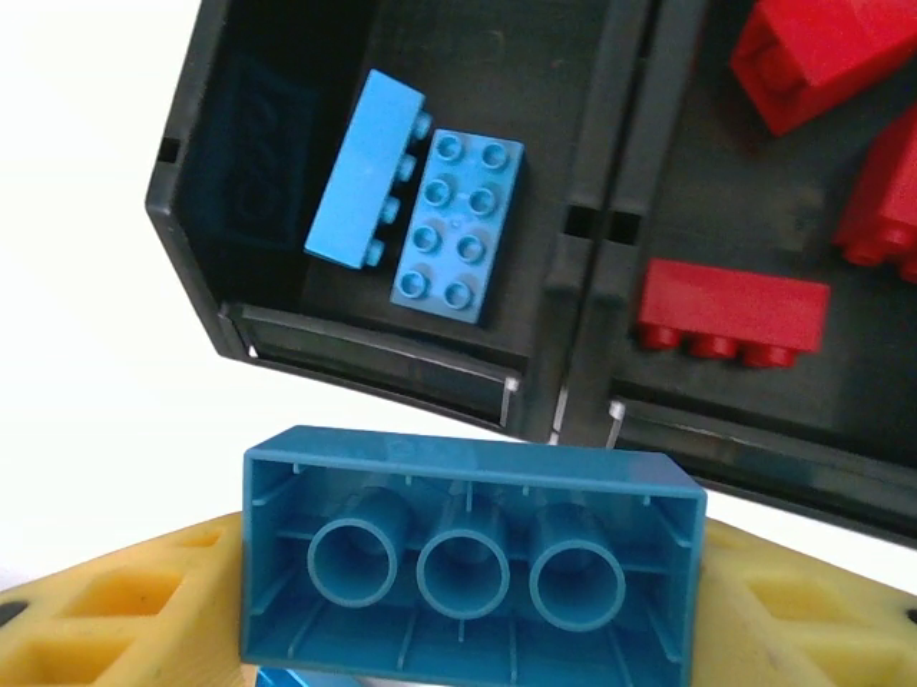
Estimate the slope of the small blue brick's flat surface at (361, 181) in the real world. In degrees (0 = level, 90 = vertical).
31 deg
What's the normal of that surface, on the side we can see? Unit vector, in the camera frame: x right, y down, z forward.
(0.28, 0.10, -0.95)
